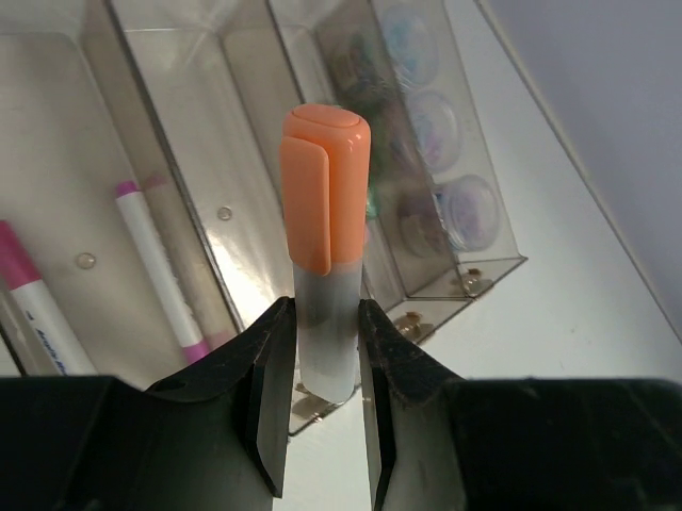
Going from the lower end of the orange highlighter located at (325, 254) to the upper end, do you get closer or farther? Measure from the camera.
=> Closer.
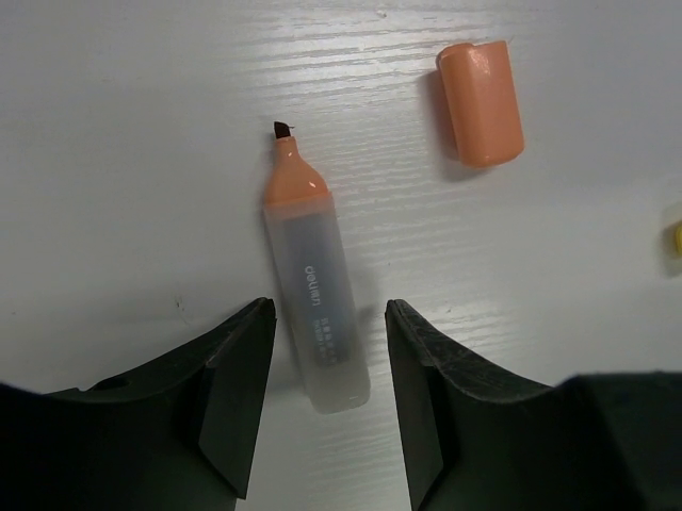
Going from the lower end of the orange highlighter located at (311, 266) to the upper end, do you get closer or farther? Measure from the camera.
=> Closer.
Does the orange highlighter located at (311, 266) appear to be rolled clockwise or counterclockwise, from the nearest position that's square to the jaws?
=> CCW.
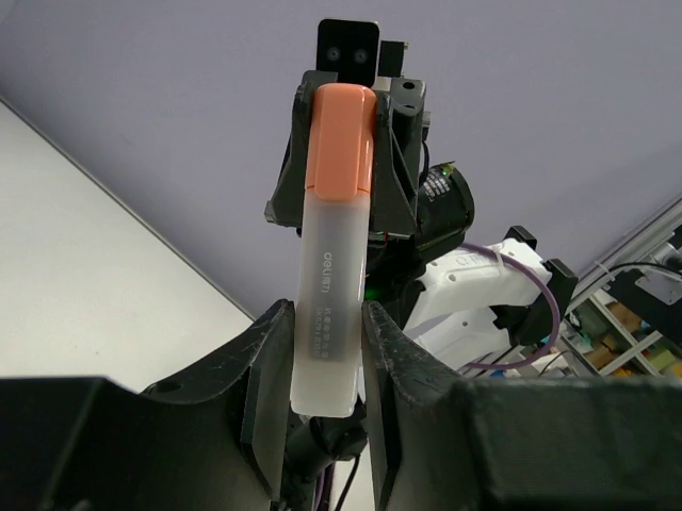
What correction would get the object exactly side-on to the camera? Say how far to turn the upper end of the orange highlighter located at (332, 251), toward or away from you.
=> 0 degrees.
